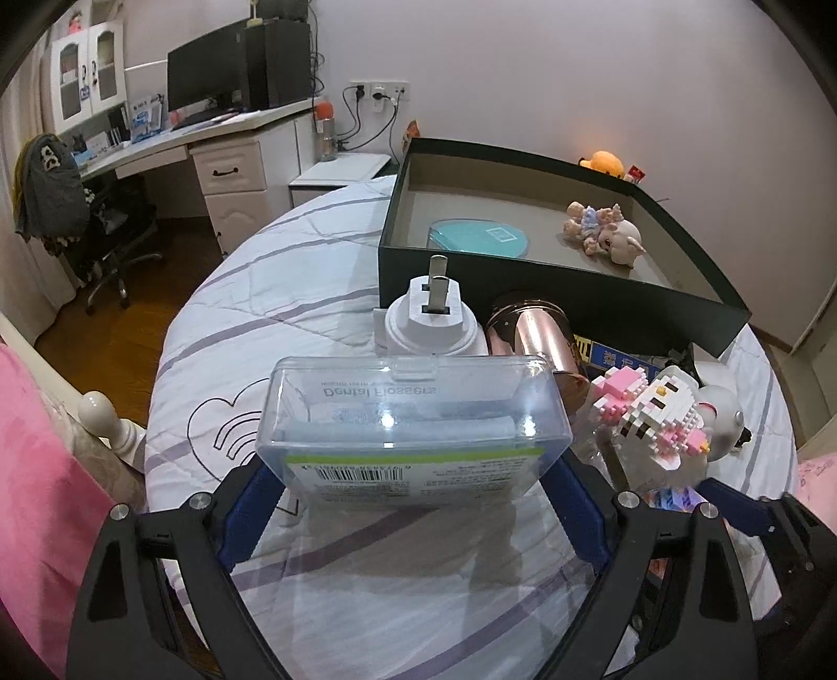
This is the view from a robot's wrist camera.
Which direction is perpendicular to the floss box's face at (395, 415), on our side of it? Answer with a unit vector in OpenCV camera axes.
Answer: (0.04, -0.60, -0.80)
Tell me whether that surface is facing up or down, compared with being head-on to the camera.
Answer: up
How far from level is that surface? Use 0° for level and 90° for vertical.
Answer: 5°
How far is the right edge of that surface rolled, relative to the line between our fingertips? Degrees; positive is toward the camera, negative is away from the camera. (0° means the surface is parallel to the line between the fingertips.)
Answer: -1
